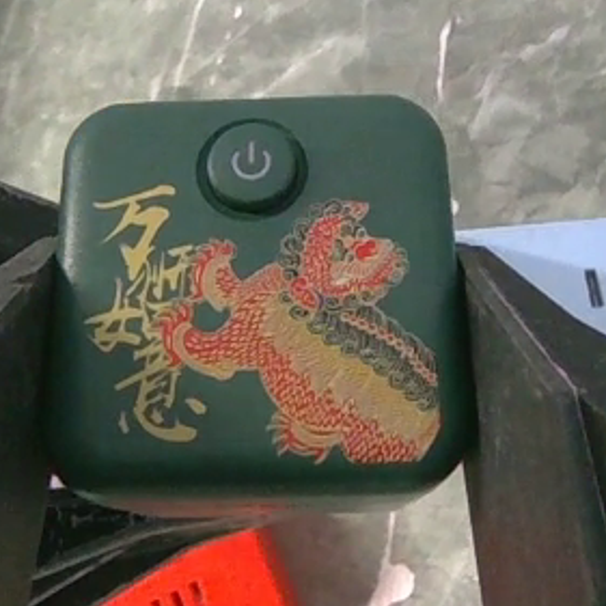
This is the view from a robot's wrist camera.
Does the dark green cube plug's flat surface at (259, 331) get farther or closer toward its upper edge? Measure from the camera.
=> Farther.
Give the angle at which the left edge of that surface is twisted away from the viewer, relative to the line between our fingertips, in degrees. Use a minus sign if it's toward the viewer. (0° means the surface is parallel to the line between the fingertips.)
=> 1
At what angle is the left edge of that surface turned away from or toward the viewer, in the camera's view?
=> Away from the viewer by 4 degrees.
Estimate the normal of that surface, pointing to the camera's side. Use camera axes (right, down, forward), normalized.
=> x=-0.02, y=-0.18, z=-0.98
